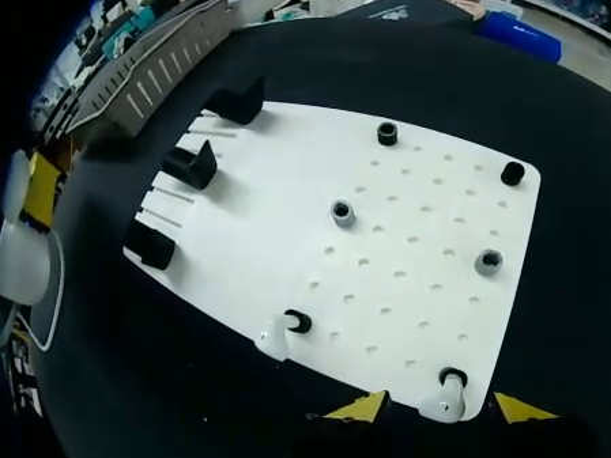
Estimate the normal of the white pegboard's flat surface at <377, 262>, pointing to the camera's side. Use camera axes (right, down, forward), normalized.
x=-0.33, y=-0.41, z=-0.85
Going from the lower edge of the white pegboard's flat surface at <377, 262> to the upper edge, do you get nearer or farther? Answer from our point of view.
farther
